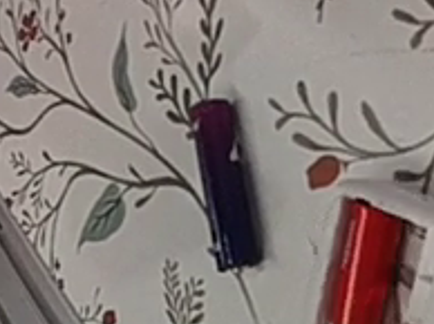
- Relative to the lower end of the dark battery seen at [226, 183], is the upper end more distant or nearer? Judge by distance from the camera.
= More distant
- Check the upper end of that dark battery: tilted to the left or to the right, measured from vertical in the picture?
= To the left
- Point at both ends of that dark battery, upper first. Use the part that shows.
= [210, 99] and [243, 267]
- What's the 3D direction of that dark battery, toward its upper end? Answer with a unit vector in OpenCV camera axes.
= [-0.19, -0.96, 0.20]
